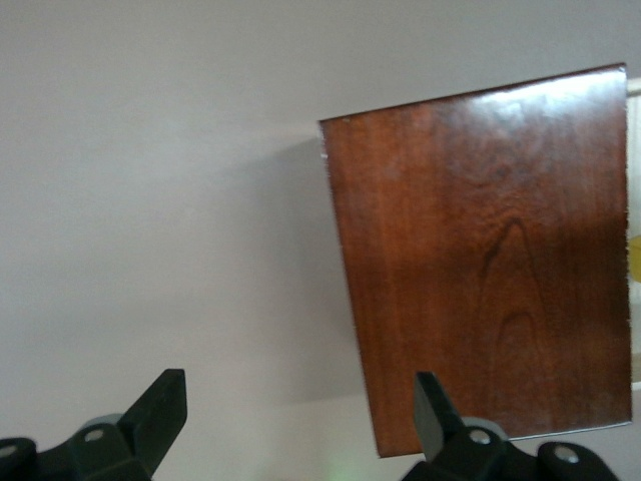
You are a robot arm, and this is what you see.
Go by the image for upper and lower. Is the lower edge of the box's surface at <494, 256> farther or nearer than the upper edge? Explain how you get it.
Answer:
Normal (right, down, forward): x=-0.04, y=0.20, z=-0.98
Result: Farther.
